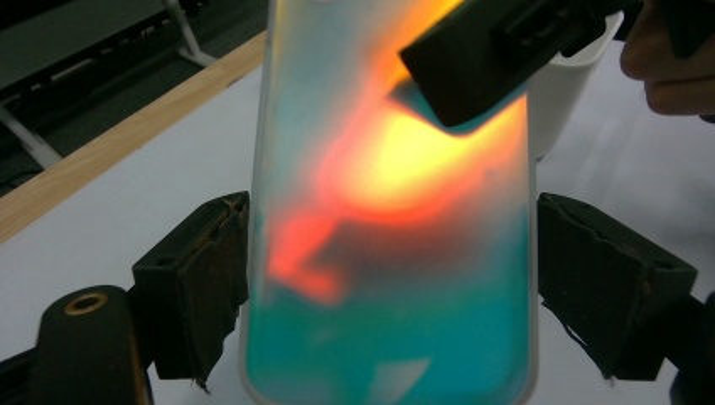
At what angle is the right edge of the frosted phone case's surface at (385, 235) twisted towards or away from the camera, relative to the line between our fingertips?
Towards by 2 degrees
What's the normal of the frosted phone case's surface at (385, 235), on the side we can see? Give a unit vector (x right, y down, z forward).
[-0.03, -0.10, -0.99]
